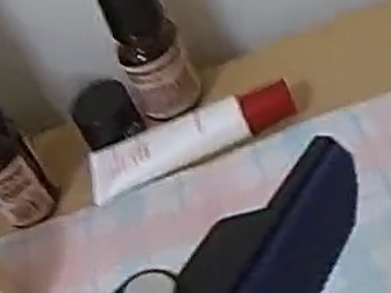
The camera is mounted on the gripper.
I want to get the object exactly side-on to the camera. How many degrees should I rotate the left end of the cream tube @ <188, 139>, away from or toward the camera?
turn it toward the camera by 13°
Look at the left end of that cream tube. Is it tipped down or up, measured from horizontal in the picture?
down
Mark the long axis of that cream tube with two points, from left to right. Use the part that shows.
<86, 182> and <291, 95>
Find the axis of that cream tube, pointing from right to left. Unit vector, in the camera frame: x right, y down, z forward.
[-0.90, 0.38, 0.21]
